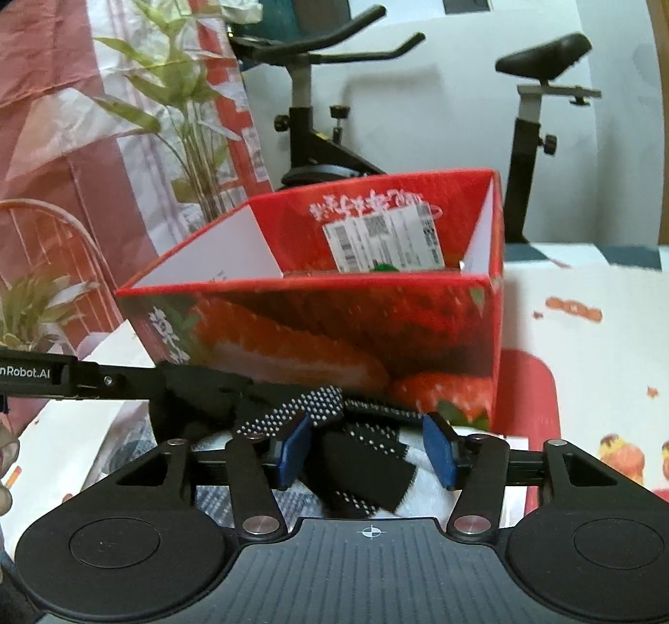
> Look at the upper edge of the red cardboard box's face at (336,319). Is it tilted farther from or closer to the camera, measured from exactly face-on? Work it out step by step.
Normal (right, down, forward): x=-0.39, y=0.56, z=-0.73
Result: Closer
